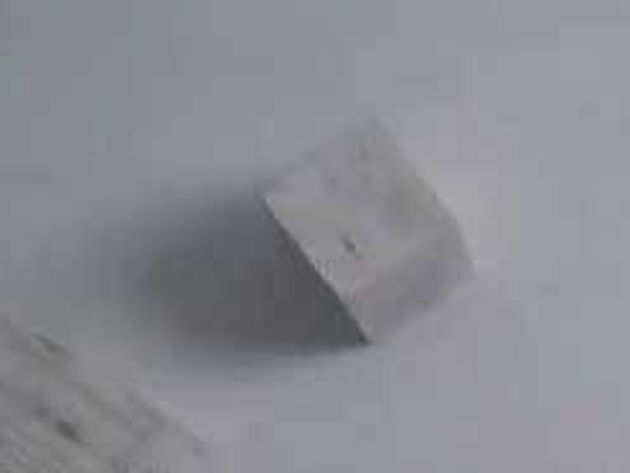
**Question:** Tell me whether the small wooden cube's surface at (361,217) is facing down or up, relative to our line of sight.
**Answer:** Up

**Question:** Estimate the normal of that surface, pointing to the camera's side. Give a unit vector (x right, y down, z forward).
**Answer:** x=-0.20, y=-0.35, z=-0.92

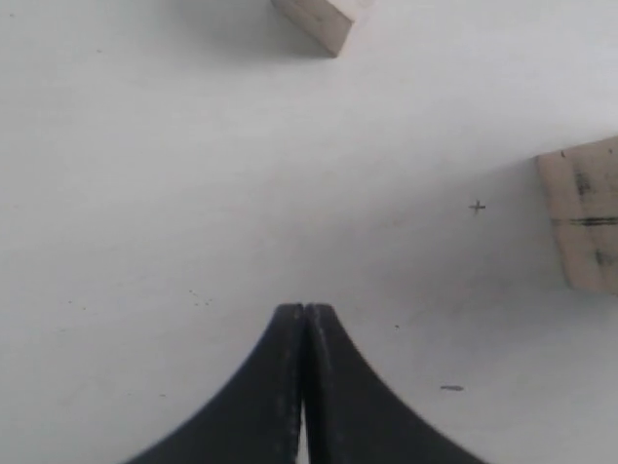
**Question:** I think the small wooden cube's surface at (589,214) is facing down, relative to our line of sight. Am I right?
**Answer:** Yes

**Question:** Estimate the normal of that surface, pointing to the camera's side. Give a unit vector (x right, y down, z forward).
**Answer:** x=-0.96, y=0.28, z=-0.08

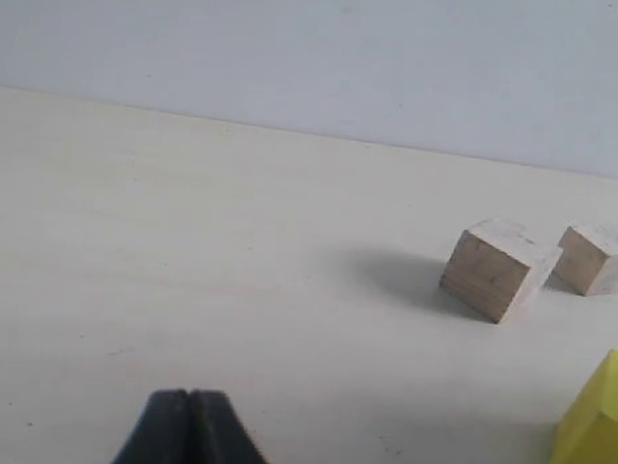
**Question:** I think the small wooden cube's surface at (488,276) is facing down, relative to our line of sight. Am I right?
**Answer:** Yes

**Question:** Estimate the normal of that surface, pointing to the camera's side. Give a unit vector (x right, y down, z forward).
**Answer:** x=-0.65, y=0.25, z=-0.72

